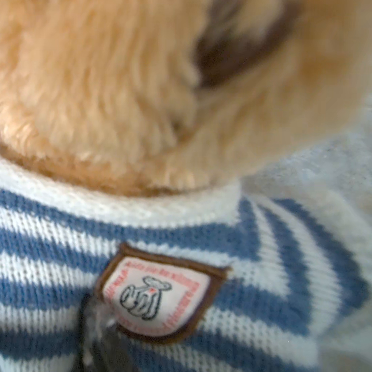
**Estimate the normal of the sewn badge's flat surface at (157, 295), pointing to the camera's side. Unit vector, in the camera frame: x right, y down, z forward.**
[0.42, 0.22, -0.88]

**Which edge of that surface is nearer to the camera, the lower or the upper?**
upper

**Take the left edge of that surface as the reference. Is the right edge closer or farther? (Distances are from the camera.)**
farther

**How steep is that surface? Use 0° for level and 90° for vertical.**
34°

